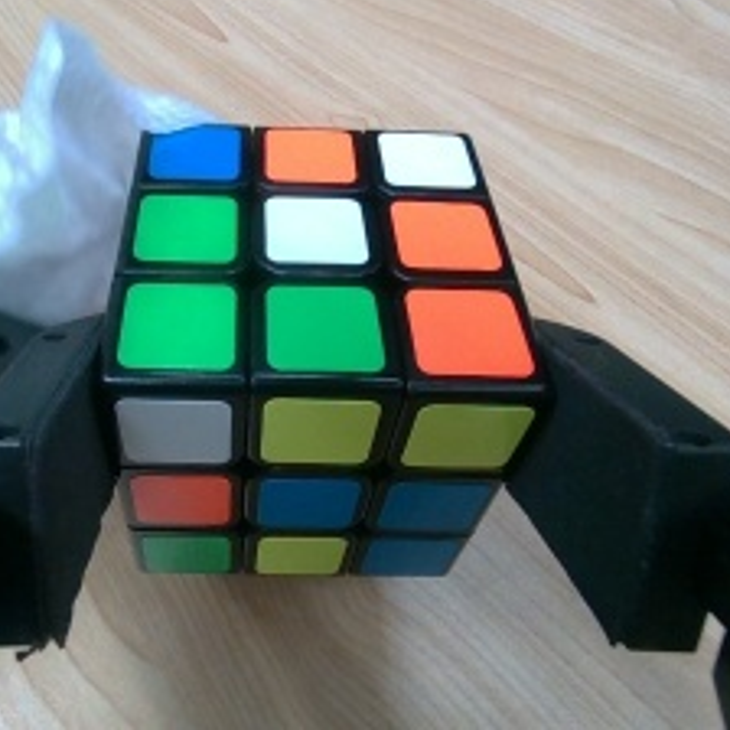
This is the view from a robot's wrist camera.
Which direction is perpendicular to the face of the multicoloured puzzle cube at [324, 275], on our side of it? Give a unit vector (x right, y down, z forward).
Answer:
(0.18, -0.56, -0.81)
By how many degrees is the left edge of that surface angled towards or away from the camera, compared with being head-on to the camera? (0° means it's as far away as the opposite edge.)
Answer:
Towards by 10 degrees.
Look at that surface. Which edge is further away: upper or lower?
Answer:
Upper.
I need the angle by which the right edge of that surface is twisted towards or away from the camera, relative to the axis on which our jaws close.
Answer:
Away by 2 degrees.
